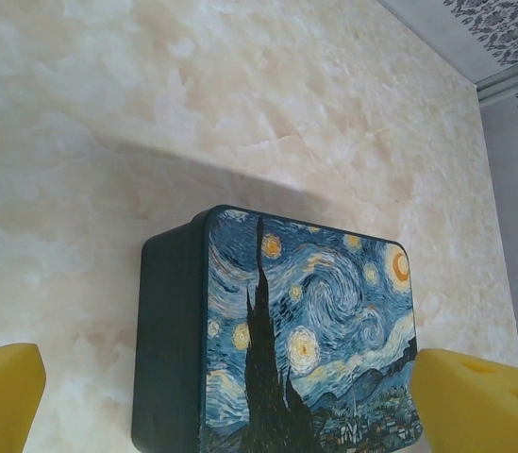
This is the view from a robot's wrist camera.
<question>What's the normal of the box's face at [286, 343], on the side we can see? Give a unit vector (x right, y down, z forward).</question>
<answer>(0.65, -0.19, -0.74)</answer>
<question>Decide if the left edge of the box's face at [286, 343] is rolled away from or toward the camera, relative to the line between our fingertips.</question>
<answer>Toward</answer>
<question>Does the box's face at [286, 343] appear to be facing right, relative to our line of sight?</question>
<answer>Yes</answer>
